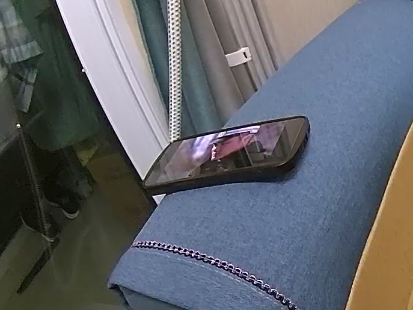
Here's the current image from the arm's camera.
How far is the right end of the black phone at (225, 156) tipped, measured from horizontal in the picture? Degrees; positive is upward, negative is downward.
11
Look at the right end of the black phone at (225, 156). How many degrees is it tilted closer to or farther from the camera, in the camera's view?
Closer to the camera by 29 degrees.
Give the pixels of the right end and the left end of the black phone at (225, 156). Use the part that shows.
(311, 142) and (141, 175)
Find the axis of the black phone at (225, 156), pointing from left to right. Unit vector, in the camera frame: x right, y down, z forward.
x=0.85, y=-0.15, z=-0.50
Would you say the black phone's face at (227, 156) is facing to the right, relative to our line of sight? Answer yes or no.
No.
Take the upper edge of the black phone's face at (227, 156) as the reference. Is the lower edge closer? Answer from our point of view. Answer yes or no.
Yes.
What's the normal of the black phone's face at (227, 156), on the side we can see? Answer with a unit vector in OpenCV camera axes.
x=-0.41, y=-0.79, z=-0.45
